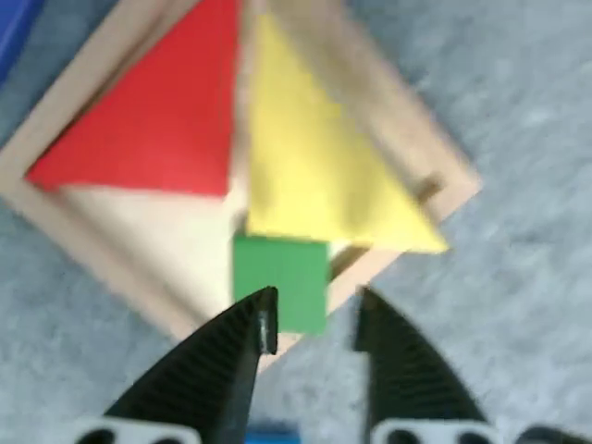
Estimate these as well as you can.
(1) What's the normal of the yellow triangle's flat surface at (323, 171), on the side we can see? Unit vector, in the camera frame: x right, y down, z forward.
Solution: (-0.04, 0.31, -0.95)
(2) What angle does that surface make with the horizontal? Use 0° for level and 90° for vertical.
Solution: 2 degrees
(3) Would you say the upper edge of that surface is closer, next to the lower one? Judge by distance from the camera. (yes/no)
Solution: Yes
